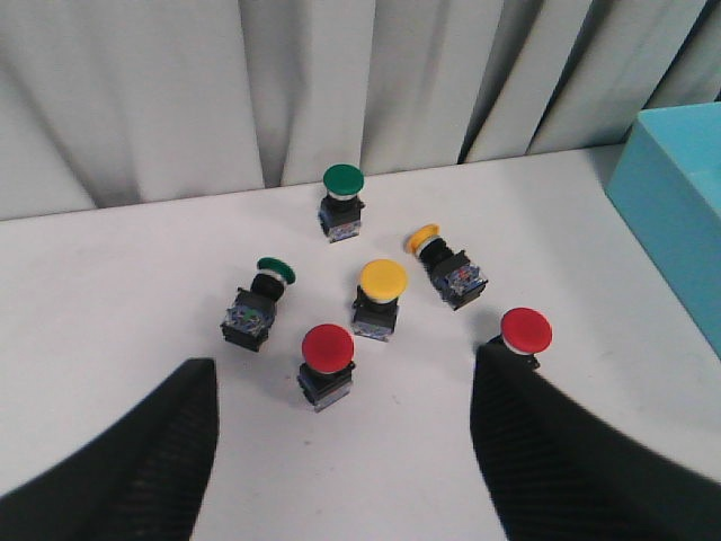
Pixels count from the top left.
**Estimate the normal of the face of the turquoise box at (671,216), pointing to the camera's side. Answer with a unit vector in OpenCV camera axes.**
(-0.97, 0.21, -0.14)

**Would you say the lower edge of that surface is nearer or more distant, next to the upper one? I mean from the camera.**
More distant.

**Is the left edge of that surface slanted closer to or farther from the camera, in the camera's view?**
Farther.

